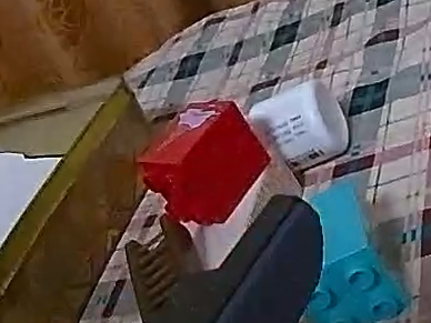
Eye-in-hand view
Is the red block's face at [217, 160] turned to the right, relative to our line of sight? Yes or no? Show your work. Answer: Normal (right, down, forward): x=0.54, y=0.04, z=-0.84
Result: yes
